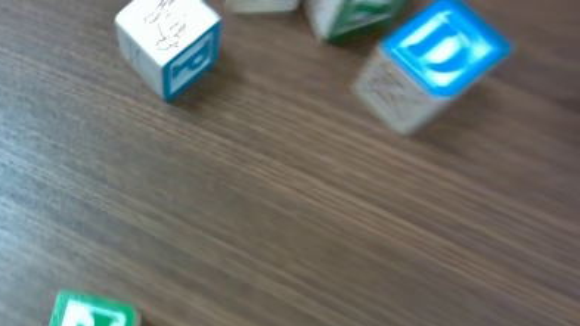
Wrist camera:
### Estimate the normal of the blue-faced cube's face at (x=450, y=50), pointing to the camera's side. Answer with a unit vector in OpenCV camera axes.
(0.16, -0.28, -0.95)

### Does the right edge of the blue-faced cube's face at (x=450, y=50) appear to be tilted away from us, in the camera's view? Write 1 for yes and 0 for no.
1

